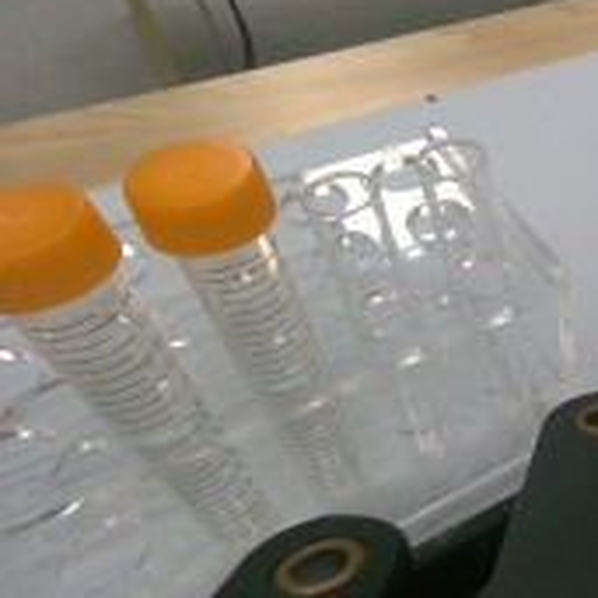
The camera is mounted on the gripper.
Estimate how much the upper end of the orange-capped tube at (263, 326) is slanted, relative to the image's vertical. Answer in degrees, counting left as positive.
26
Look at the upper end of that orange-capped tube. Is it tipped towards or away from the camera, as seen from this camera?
towards
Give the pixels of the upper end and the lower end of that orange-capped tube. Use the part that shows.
(176, 146) and (345, 492)
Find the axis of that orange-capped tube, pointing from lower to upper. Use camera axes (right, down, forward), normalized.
(-0.25, -0.68, -0.68)
